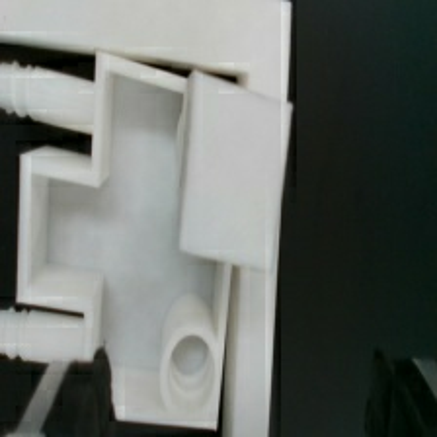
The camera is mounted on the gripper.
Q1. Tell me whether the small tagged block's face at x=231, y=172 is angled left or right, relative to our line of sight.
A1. Right.

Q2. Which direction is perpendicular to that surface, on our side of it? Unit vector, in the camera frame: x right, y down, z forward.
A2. (0.12, 0.15, -0.98)

